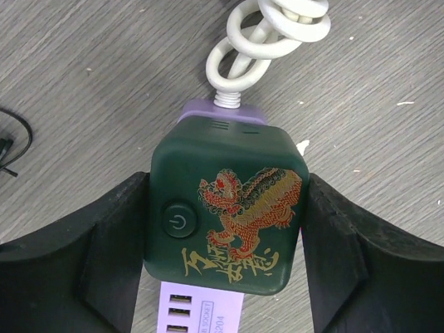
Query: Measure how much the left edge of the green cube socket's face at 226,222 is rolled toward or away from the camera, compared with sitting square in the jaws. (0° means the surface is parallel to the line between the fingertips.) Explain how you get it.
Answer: Normal (right, down, forward): x=-0.07, y=0.27, z=-0.96
Line between the fingertips: x=1.00, y=0.00, z=-0.02
Result: Away by 3°
